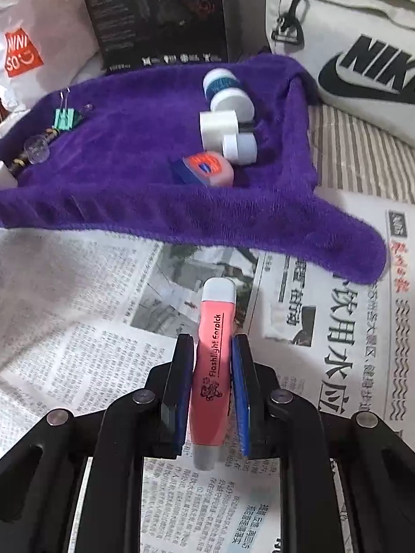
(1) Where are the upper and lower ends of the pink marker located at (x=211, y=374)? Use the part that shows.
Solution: (x=220, y=277) and (x=202, y=470)
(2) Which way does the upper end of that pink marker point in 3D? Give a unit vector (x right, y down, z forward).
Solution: [0.10, -0.89, 0.45]
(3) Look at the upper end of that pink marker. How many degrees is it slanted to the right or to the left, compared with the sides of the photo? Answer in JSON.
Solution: {"direction": "right", "degrees": 5}
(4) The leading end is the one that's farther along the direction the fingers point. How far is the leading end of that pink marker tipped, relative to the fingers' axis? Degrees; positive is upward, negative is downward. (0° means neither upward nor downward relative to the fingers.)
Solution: 47
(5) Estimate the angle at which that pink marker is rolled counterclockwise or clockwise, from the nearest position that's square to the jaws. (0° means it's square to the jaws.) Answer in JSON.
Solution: {"direction": "CW", "degrees": 7}
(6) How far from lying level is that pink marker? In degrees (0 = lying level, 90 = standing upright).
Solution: 2 degrees
